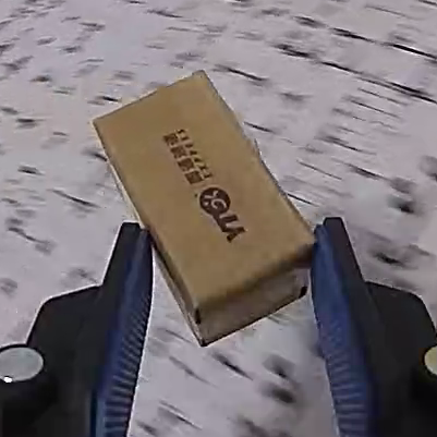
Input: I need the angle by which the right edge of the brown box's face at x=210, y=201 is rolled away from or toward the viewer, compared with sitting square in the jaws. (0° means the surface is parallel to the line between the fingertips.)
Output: toward by 3 deg
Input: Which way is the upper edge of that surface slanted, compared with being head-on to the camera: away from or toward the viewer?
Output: away
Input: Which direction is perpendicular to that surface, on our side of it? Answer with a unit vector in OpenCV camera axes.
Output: [-0.06, -0.41, -0.91]
